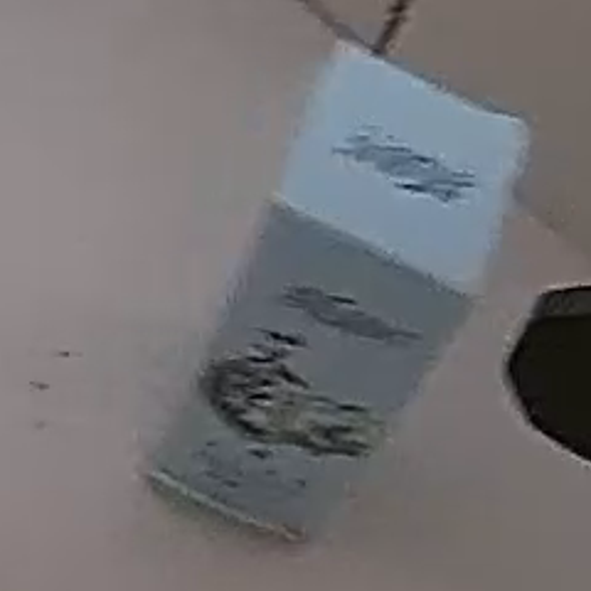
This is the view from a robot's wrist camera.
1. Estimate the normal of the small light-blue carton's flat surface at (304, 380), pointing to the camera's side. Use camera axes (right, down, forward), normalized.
[-0.26, 0.69, -0.67]
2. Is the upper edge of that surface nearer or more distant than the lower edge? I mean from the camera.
Nearer
